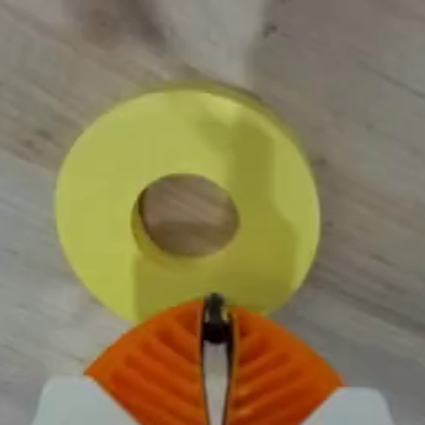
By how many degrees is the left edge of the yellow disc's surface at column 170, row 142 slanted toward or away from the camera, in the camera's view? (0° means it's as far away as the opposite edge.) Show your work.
Normal (right, down, forward): [-0.07, 0.38, -0.92]
Result: Away from the camera by 8 degrees.
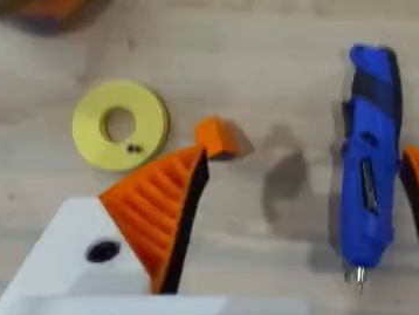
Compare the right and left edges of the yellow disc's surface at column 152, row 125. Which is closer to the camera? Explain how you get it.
Normal (right, down, forward): [-0.23, -0.03, -0.97]
Result: The right edge.
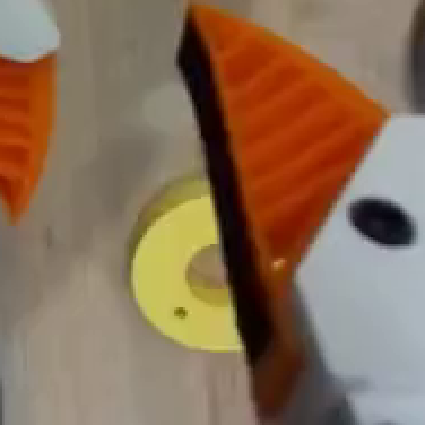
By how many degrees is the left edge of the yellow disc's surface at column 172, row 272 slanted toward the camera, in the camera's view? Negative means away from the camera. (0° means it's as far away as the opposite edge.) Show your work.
Normal (right, down, forward): [0.18, 0.50, -0.85]
Result: 9
